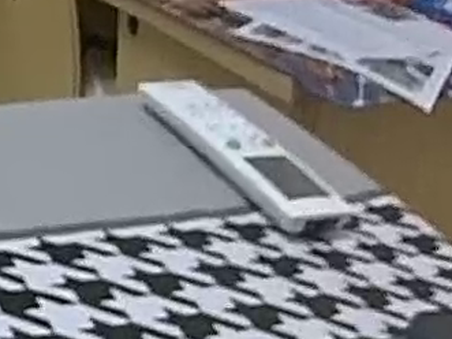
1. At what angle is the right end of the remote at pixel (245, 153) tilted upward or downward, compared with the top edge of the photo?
39 degrees downward.
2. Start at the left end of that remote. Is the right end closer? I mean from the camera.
Yes.
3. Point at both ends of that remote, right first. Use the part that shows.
(339, 235) and (146, 76)
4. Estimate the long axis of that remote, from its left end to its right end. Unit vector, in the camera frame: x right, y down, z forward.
[0.52, 0.41, -0.75]
